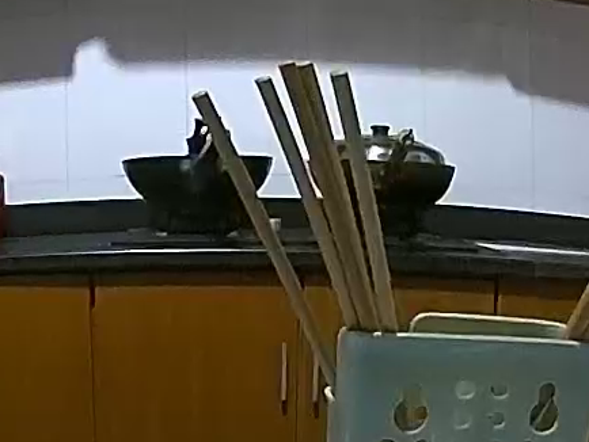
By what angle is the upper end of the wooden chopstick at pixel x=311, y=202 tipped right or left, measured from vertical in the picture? left by 20 degrees
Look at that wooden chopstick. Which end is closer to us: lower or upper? the upper end
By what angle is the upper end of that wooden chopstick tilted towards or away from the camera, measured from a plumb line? towards the camera by 22 degrees
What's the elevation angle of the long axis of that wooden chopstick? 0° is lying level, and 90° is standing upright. 61 degrees
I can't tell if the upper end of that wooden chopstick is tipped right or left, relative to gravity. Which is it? left
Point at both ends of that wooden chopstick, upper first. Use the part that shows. x=263, y=77 and x=355, y=329
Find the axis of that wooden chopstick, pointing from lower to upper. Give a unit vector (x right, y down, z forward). x=-0.32, y=-0.88, z=-0.34
